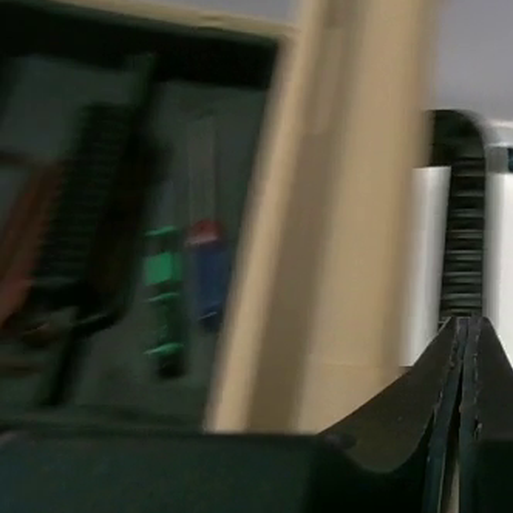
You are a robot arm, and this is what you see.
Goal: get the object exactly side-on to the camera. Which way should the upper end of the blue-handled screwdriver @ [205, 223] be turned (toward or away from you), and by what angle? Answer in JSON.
{"turn": "toward", "degrees": 28}
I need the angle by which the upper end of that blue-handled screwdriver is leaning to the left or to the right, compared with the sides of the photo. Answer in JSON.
{"direction": "left", "degrees": 4}
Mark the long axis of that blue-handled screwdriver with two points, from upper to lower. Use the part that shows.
[198, 111] and [213, 331]
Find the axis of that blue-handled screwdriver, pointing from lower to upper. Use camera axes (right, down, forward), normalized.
[-0.09, -0.91, 0.41]
